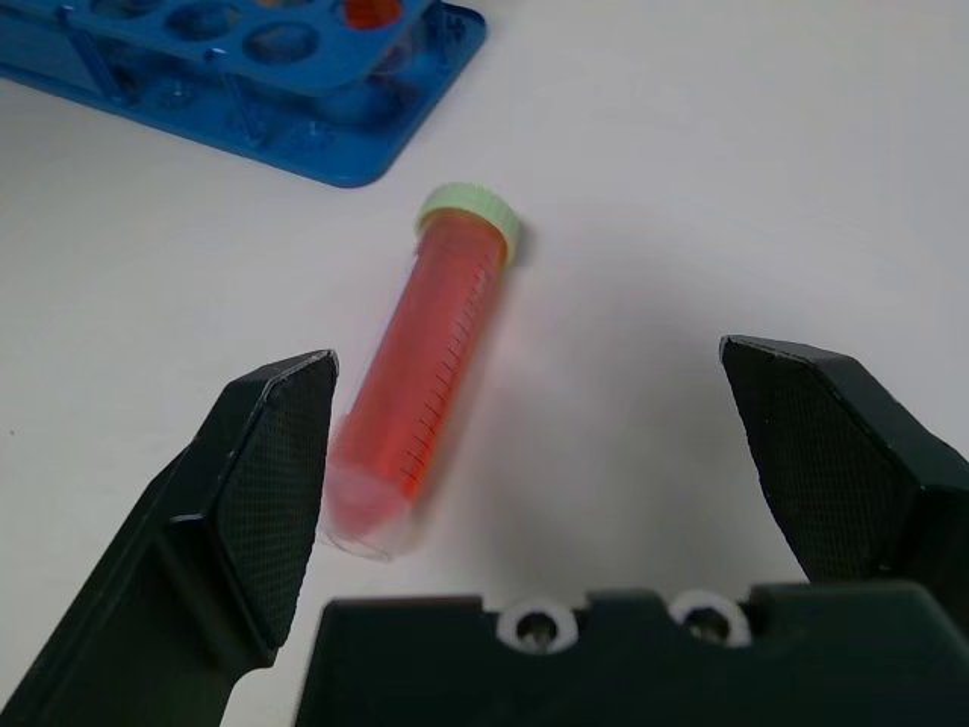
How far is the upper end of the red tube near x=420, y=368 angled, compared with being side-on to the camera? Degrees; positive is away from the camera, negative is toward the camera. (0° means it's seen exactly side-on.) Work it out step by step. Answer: Ends: upper x=489, y=191; lower x=350, y=550
Axis, lower to upper (right, down, forward): x=0.28, y=-0.84, z=0.47
Result: 28
